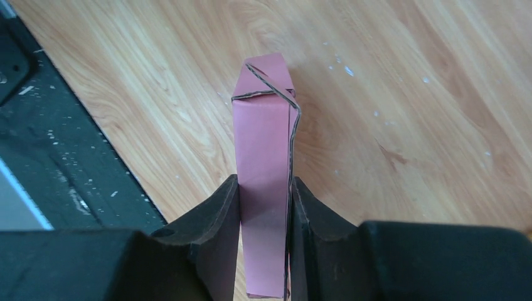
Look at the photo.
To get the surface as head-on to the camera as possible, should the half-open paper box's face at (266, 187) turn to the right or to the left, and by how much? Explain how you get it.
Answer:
Normal (right, down, forward): (-0.15, 0.38, -0.91)
Result: Turn it 9° right
